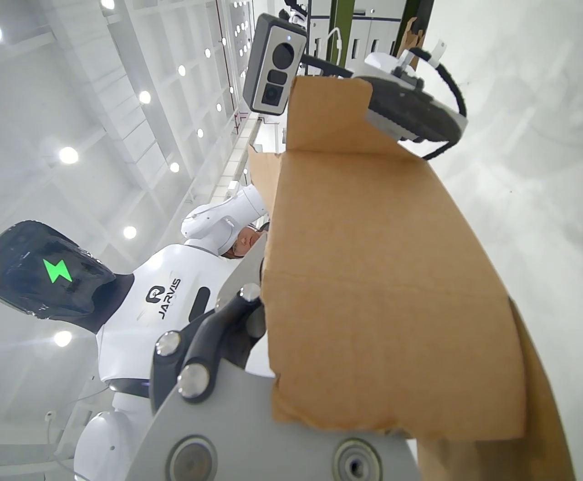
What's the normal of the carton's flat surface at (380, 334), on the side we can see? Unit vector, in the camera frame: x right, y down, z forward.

(0.02, -0.41, -0.91)

